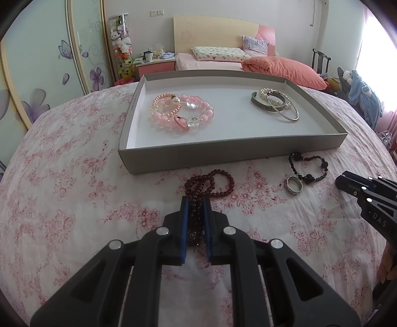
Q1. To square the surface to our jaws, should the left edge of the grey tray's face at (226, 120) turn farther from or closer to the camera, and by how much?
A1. 0 deg

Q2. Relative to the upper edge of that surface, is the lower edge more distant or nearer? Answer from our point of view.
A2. nearer

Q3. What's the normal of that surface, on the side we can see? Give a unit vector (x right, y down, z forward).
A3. (0.03, -0.61, -0.79)

